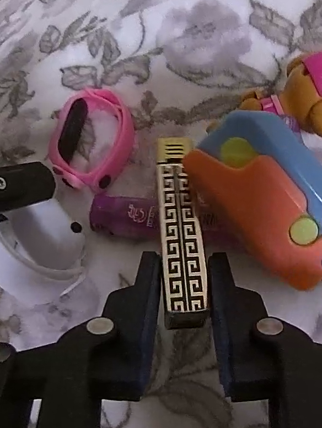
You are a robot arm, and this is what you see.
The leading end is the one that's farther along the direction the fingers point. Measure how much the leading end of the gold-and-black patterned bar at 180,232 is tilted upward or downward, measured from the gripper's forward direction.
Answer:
up by 38°
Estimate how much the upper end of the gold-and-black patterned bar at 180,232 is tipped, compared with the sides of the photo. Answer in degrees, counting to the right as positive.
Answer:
-8
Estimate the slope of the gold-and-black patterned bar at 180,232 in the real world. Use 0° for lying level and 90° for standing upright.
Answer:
7°
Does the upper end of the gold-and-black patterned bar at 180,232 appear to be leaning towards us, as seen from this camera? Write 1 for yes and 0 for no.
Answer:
0
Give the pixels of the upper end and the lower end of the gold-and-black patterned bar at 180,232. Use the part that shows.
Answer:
168,137 and 193,327
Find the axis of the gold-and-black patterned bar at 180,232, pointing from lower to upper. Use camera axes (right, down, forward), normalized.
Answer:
(-0.09, -0.86, 0.50)
